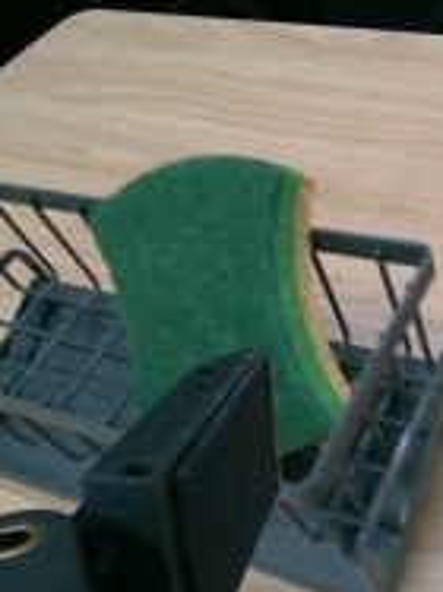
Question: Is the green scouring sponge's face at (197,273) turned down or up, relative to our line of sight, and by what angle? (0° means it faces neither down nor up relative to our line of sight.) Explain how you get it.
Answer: Normal (right, down, forward): [-0.59, 0.00, -0.81]
Result: 2° up.

